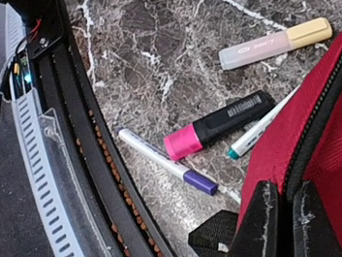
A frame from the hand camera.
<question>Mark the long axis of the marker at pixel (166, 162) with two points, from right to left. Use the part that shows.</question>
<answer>(215, 192) and (119, 130)</answer>
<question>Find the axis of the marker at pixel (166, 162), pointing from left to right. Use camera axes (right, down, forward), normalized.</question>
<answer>[0.74, 0.42, -0.53]</answer>
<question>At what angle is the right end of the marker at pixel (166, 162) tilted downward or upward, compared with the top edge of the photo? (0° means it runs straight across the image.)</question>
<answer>32 degrees down.</answer>
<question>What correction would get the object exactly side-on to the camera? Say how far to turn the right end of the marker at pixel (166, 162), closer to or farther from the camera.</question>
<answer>Turn it 31 degrees farther from the camera.</answer>
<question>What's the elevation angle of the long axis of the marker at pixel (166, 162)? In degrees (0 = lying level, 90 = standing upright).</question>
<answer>0 degrees.</answer>
